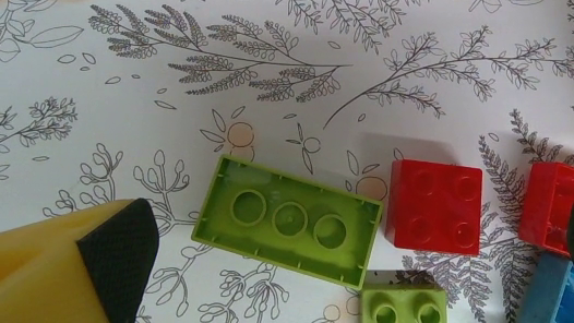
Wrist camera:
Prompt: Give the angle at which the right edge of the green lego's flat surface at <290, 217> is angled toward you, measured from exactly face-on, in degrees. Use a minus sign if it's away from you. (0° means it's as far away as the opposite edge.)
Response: 2

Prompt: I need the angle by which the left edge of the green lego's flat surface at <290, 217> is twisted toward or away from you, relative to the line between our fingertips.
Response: 7° toward me.

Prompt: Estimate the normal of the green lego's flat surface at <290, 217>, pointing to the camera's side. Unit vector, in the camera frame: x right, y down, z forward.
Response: x=-0.05, y=0.03, z=-1.00

